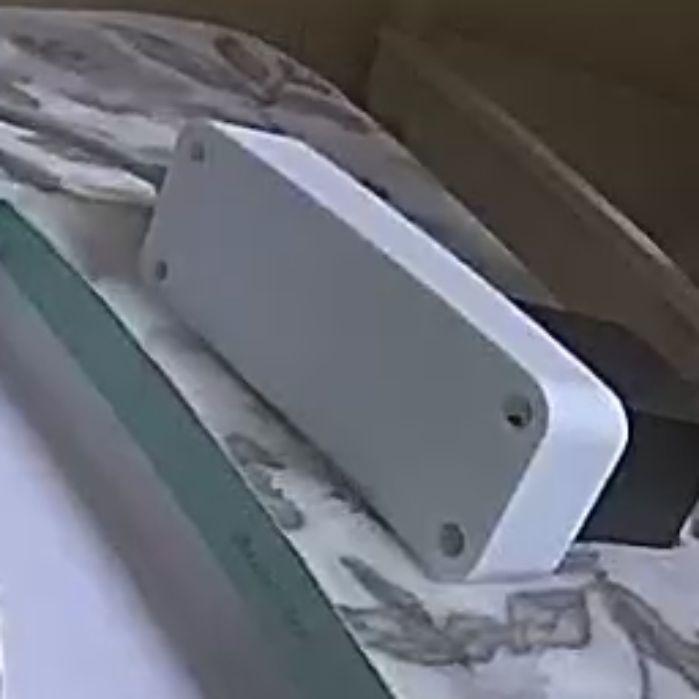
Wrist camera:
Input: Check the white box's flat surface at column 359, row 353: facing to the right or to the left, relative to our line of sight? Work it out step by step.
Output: Normal (right, down, forward): (-0.67, -0.04, -0.74)
Result: To the left
